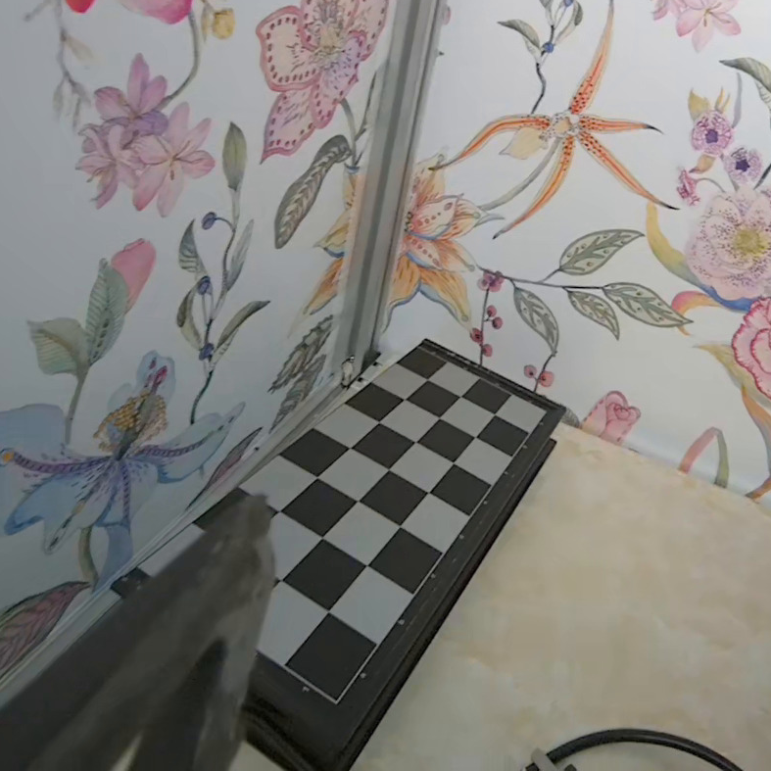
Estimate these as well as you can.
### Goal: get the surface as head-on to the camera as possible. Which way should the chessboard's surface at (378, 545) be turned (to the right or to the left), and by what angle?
Turn it 10 degrees left.

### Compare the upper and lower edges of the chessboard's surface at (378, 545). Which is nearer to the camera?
Lower.

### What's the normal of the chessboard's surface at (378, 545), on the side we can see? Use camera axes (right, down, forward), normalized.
[0.14, -0.79, -0.60]

